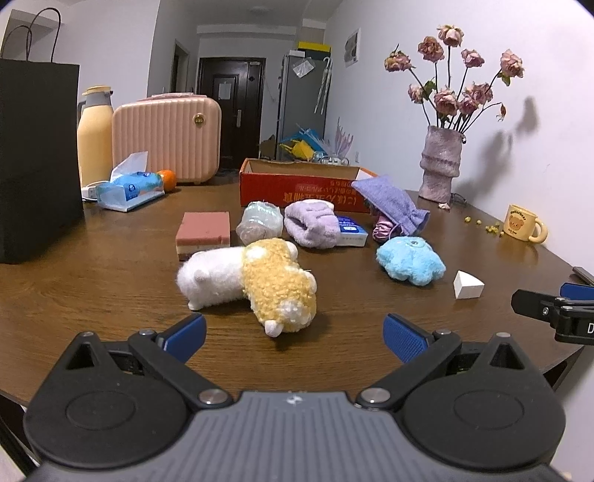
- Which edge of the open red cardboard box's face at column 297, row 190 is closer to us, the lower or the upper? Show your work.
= Normal (right, down, forward): [0.11, 0.45, -0.88]
Result: upper
